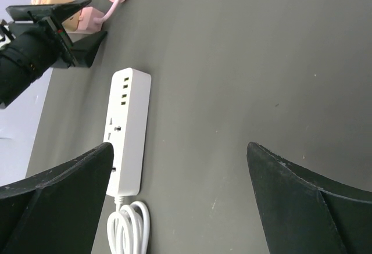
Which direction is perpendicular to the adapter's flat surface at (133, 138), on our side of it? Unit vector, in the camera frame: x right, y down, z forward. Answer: (0.70, -0.02, -0.71)
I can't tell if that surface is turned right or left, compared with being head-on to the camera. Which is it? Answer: right
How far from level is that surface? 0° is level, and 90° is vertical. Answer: 87 deg
